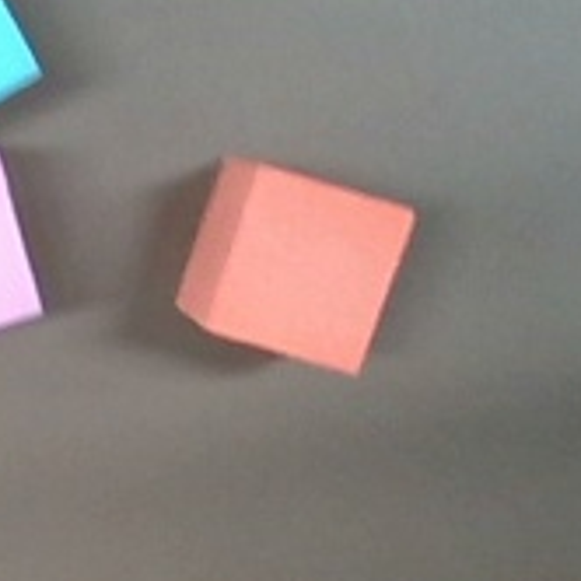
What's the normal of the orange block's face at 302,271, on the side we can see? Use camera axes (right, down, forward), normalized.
x=0.25, y=0.13, z=-0.96
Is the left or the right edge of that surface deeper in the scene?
Right
